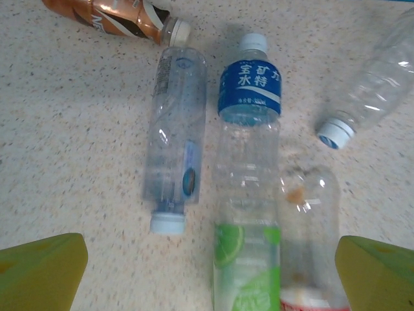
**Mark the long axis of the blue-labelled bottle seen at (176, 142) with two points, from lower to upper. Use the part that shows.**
(170, 234) and (183, 47)

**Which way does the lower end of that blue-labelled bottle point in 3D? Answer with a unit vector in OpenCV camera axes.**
(-0.05, 0.99, -0.16)

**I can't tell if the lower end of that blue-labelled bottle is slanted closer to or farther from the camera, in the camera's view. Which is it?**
closer

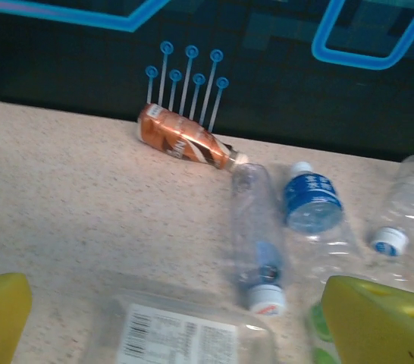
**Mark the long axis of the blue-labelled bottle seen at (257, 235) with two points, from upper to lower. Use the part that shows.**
(249, 163) and (267, 315)

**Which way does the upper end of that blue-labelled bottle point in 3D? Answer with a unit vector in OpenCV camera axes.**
(0.01, -0.72, 0.69)

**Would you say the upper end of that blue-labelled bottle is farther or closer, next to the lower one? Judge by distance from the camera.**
farther

